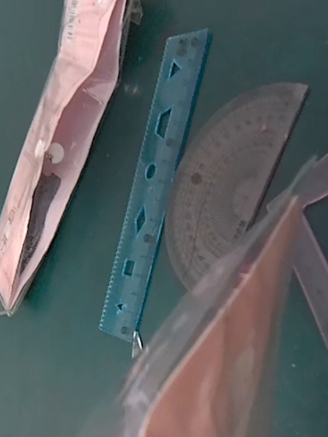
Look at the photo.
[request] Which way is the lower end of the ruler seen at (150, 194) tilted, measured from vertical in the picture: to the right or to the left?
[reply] left
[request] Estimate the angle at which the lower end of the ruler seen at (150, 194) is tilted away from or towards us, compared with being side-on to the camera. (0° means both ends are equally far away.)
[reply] 12° towards
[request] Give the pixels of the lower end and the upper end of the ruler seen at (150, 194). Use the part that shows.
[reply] (116, 338) and (190, 26)
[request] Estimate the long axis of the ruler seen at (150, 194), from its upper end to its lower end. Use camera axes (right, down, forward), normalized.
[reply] x=-0.23, y=0.96, z=-0.17
